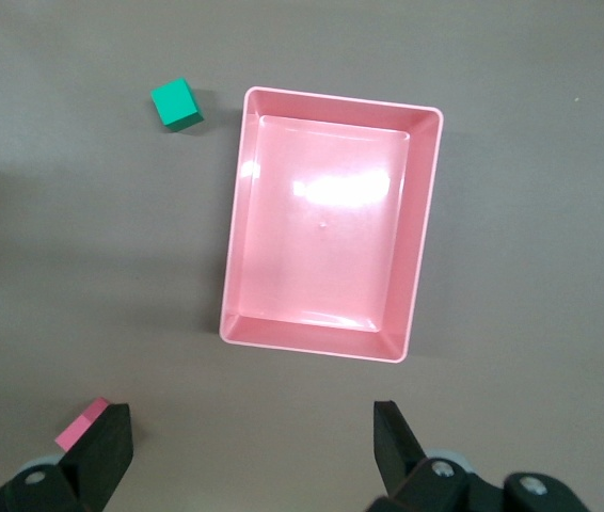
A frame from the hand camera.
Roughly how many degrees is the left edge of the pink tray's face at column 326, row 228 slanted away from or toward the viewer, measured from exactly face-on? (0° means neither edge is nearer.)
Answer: toward the viewer by 4°
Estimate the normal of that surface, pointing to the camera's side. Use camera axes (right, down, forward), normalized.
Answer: (0.02, 0.12, -0.99)
